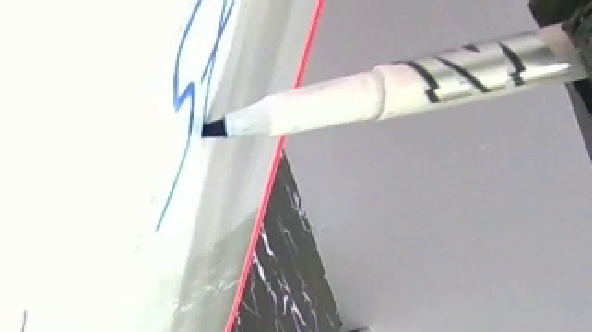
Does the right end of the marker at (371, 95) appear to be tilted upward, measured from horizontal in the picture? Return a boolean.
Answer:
True
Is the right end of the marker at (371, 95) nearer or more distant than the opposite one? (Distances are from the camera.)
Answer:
More distant.
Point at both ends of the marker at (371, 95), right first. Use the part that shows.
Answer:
(588, 47) and (201, 130)
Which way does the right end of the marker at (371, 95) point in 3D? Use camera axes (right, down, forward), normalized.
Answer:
[0.97, -0.13, 0.21]
